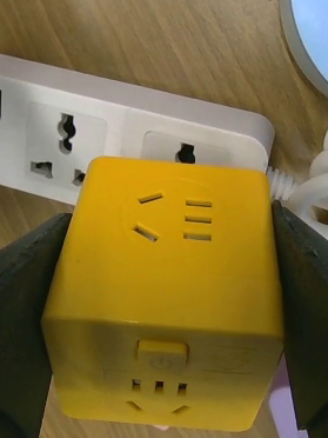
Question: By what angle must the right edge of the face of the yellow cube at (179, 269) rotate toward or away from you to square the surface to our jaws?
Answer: turn it toward me by 4 degrees

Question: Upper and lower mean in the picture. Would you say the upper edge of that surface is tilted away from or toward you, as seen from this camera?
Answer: away

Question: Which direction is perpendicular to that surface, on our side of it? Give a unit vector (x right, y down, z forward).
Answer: [0.02, -0.64, -0.77]

